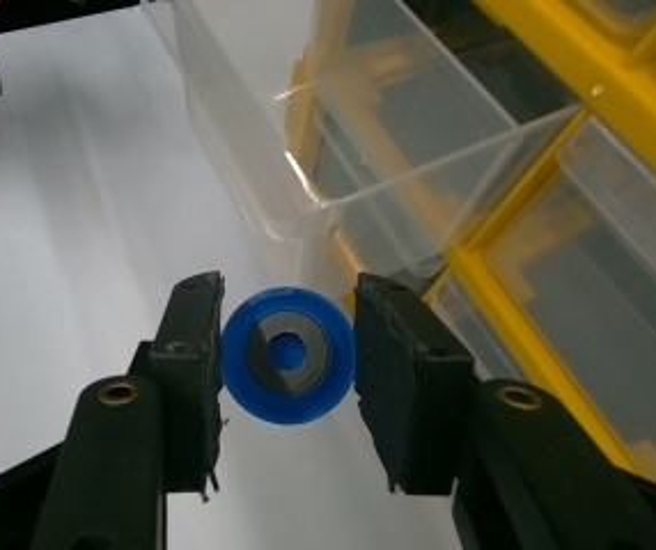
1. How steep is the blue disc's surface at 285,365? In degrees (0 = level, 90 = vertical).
20°
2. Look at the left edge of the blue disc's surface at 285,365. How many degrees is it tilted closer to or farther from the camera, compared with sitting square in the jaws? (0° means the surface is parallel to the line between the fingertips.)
farther by 5°
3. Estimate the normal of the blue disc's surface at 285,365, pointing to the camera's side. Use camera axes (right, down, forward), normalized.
x=0.10, y=-0.14, z=-0.99
